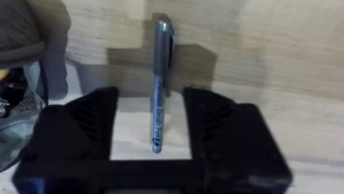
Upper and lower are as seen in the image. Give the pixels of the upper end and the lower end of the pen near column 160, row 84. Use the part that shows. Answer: column 163, row 17 and column 156, row 152
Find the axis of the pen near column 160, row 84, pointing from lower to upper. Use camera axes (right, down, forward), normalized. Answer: [0.07, -0.77, -0.63]
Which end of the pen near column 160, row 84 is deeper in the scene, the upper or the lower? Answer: the lower end
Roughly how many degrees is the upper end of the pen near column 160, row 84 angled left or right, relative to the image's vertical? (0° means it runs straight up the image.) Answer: 3° right
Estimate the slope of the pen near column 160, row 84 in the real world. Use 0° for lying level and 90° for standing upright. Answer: 1°
